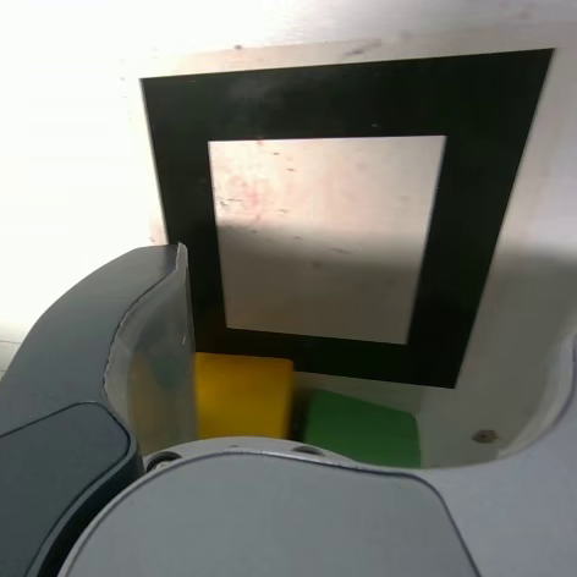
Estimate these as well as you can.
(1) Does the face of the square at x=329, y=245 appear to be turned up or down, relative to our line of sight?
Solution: Down.
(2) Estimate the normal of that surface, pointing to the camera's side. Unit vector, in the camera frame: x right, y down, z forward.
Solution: (-0.12, 0.58, -0.81)
